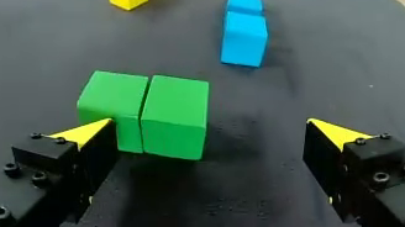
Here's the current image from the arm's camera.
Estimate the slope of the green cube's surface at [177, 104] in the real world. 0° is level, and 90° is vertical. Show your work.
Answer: Normal (right, down, forward): [0.11, -0.64, -0.76]
Up: [0.09, -0.65, -0.75]
Result: 1°
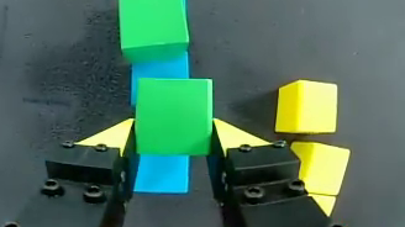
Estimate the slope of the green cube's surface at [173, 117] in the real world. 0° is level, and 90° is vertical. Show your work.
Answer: Normal (right, down, forward): [0.12, 0.05, -0.99]
Up: [0.16, -0.05, -0.99]
Result: 6°
